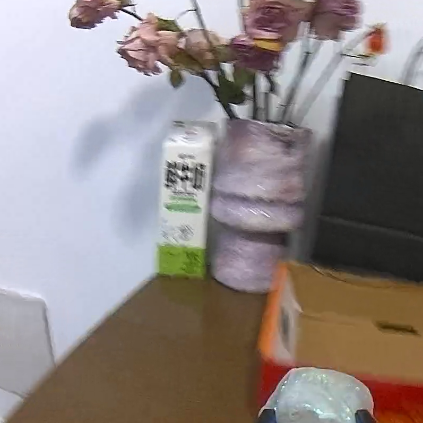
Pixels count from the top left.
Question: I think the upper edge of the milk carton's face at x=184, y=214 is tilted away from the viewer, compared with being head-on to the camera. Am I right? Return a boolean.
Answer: False

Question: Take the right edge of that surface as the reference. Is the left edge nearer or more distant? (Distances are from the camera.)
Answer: More distant.

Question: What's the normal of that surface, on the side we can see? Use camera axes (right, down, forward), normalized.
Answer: x=-0.14, y=0.21, z=-0.97

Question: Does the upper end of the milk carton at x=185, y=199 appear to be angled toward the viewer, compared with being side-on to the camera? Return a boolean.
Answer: True

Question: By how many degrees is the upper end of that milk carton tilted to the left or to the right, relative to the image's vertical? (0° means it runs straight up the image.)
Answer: Right by 4°.

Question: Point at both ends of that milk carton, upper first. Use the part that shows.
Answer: x=191, y=121 and x=182, y=277

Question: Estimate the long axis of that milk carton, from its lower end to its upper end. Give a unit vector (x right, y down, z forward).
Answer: x=0.06, y=-0.98, z=-0.21

